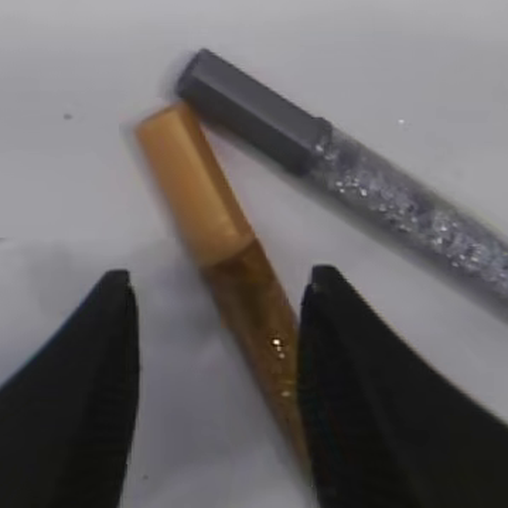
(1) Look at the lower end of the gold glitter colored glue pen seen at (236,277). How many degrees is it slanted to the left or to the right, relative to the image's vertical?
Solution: 24 degrees to the right
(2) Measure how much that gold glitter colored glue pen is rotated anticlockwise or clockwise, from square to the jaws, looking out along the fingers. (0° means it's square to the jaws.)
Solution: 24 degrees anticlockwise
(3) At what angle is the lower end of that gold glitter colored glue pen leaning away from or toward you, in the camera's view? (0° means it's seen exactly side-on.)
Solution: 22 degrees away from me
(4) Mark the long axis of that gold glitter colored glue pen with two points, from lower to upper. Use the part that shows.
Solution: (319,464) and (161,110)
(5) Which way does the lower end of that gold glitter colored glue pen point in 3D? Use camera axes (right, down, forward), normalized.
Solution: (0.38, 0.86, 0.33)
